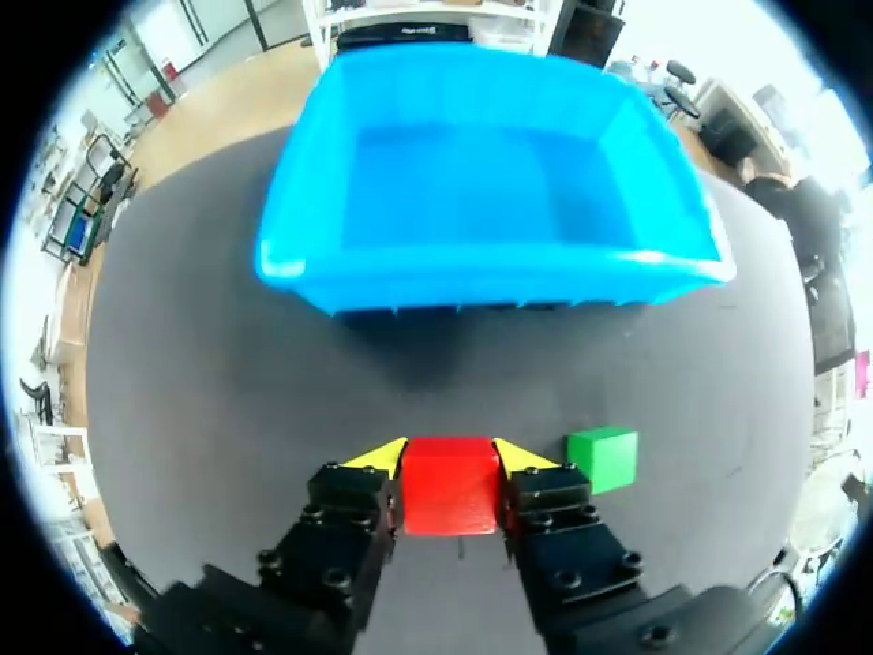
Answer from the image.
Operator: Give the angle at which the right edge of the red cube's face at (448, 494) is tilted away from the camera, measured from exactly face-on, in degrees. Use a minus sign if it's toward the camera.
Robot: 0
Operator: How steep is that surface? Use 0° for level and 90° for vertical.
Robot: 2°
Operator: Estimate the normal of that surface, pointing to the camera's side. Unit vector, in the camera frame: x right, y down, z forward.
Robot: x=-0.04, y=-0.20, z=-0.98
